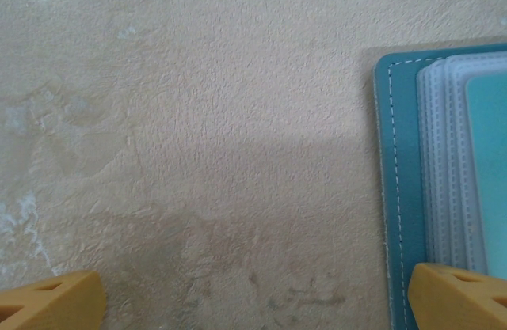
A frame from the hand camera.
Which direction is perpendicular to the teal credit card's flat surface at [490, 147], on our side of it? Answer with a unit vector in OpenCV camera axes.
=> x=-0.05, y=0.01, z=-1.00
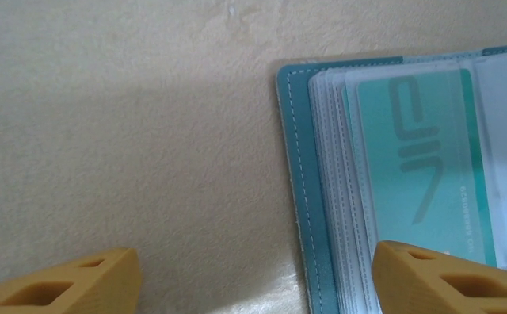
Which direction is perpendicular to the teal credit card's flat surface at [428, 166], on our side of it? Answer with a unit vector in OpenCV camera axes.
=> x=0.29, y=0.04, z=-0.96
